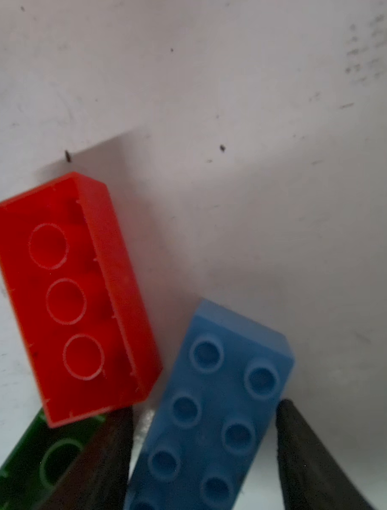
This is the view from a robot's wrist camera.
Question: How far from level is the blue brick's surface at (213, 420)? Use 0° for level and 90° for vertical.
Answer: 3°

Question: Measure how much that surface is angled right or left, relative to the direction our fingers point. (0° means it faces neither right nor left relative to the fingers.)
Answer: 7° left

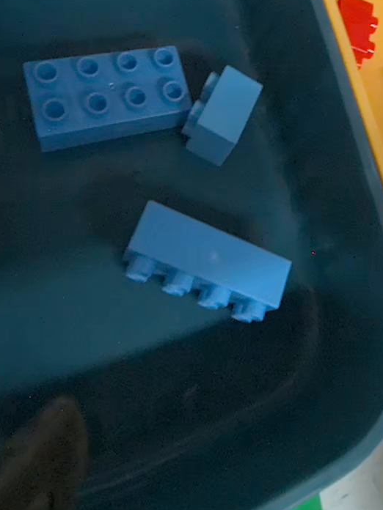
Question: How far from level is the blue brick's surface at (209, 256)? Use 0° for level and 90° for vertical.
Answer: 1°

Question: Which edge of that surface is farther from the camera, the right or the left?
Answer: the right edge

